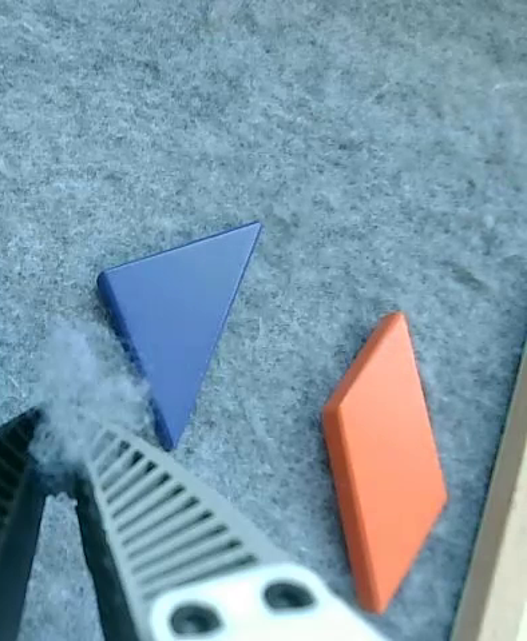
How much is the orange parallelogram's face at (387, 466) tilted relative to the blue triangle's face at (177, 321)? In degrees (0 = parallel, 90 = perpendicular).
2°
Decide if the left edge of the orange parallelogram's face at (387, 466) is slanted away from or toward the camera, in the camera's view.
toward
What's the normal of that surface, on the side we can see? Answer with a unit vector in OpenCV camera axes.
x=0.42, y=-0.22, z=-0.88
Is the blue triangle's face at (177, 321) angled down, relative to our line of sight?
no
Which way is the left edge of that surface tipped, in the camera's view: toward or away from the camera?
toward
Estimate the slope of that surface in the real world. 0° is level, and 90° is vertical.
1°
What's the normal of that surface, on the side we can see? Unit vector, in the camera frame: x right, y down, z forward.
x=0.39, y=-0.22, z=-0.89
